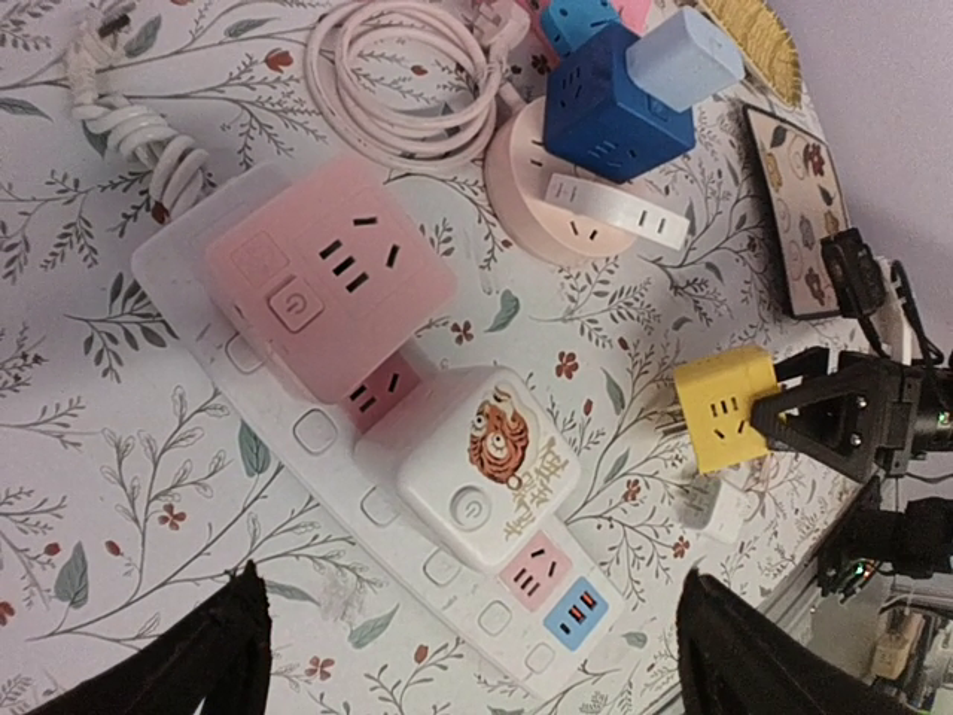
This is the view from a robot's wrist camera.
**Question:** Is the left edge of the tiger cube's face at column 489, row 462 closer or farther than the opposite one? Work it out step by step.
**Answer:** Normal (right, down, forward): [0.45, -0.06, -0.89]
Result: closer

